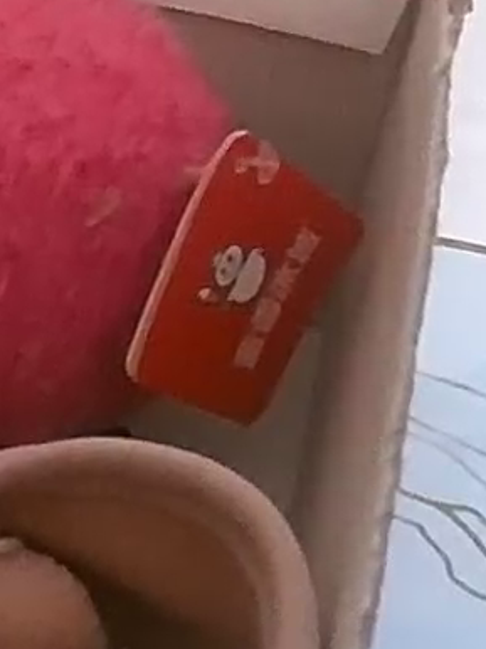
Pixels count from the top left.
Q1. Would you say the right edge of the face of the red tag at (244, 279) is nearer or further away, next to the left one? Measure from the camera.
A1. further away

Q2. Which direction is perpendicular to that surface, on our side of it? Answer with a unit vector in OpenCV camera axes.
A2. (0.71, 0.34, -0.61)

